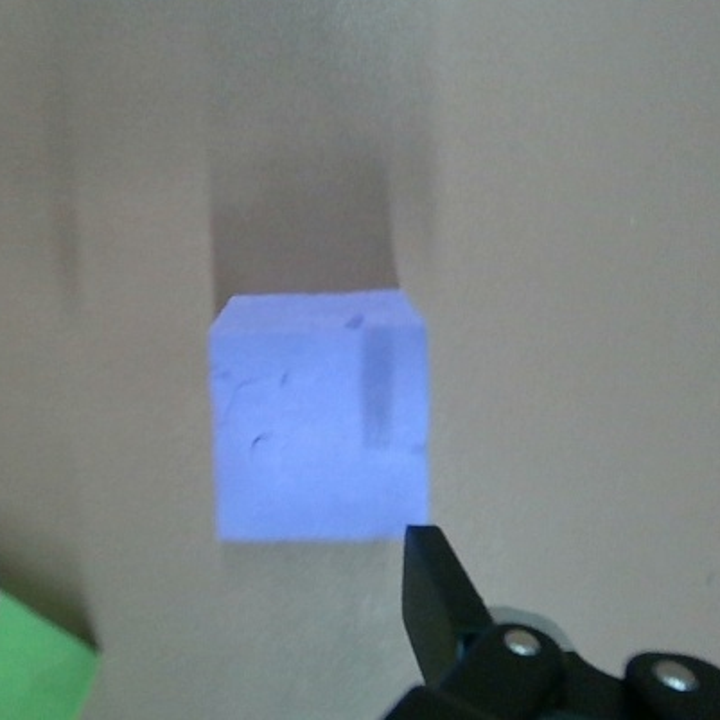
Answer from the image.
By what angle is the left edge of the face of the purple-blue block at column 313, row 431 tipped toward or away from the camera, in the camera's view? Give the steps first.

Normal (right, down, forward): [0.07, 0.25, -0.97]
Result: 0°

